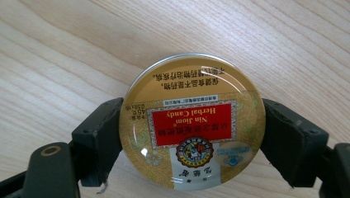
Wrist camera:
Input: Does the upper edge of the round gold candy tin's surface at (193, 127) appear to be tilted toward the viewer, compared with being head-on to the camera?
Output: yes
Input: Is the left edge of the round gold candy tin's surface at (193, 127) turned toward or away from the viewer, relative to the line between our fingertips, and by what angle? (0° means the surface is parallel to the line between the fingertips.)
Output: toward by 2°
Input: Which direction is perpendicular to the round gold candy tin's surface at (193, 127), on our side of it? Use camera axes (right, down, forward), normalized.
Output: [0.04, 0.29, -0.96]
